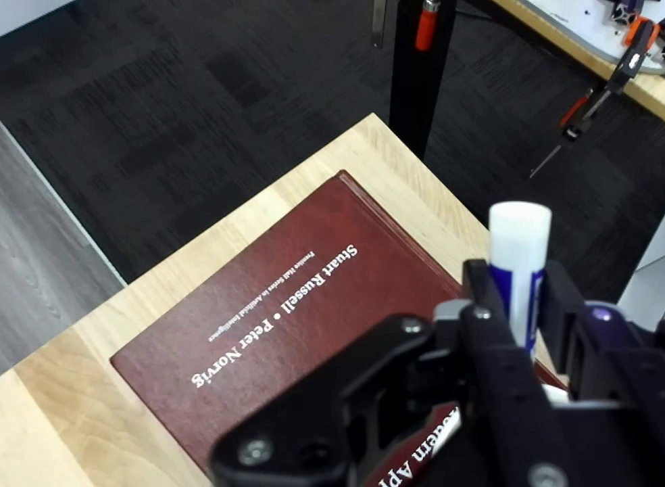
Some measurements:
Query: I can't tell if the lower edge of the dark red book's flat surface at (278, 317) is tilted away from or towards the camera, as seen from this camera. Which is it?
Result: towards the camera
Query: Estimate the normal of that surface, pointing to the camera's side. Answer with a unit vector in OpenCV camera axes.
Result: [-0.06, -0.31, -0.95]
